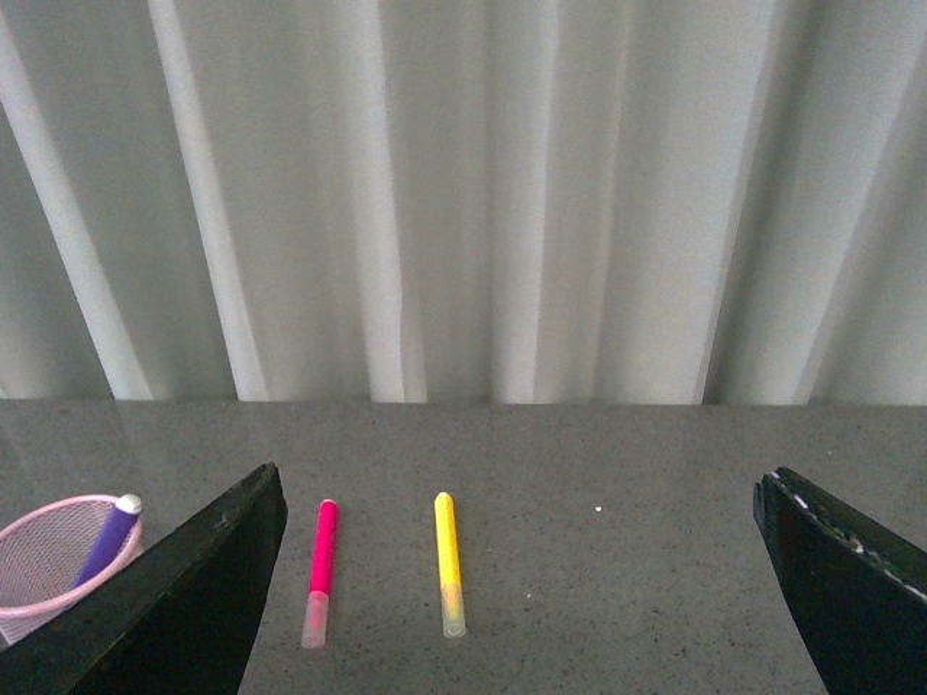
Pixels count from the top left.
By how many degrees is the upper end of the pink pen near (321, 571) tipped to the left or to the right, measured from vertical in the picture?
to the right by 6 deg
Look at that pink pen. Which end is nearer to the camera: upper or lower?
the lower end
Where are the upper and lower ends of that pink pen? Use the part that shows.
(329, 500) and (312, 648)
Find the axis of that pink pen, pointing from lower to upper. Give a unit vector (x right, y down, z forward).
(-0.10, -0.53, 0.84)
